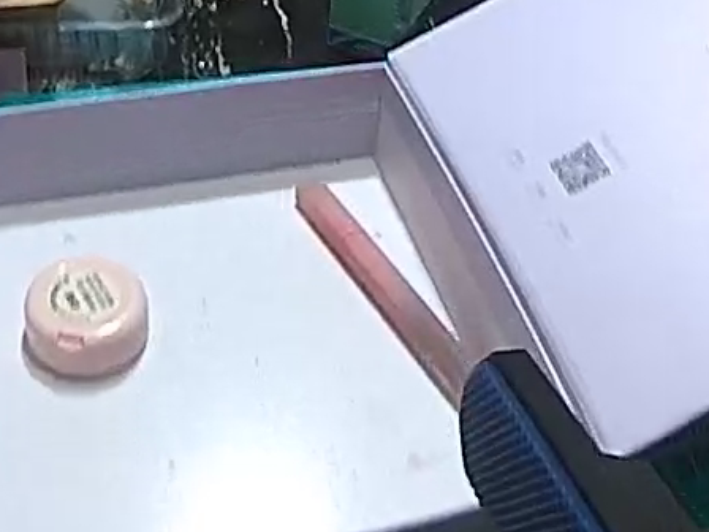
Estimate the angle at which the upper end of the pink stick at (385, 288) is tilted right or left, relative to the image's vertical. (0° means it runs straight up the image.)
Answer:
39 degrees left
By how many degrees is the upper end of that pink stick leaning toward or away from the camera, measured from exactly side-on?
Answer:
27 degrees away from the camera
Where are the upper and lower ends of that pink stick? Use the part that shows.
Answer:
(302, 185) and (467, 391)
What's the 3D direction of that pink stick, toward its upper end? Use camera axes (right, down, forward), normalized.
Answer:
x=-0.55, y=-0.68, z=0.48
